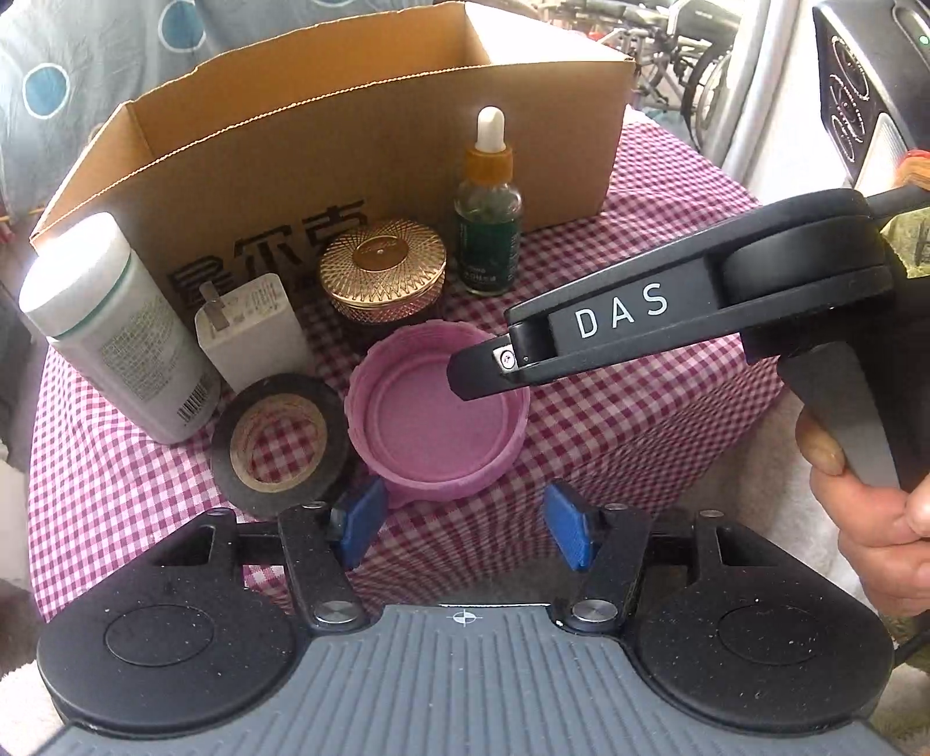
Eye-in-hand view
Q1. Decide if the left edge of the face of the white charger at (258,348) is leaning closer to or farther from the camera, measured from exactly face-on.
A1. Closer

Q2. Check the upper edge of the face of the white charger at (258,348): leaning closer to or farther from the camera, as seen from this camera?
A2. Closer

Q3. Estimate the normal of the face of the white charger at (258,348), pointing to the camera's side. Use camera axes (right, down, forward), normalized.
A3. (0.48, 0.71, -0.52)

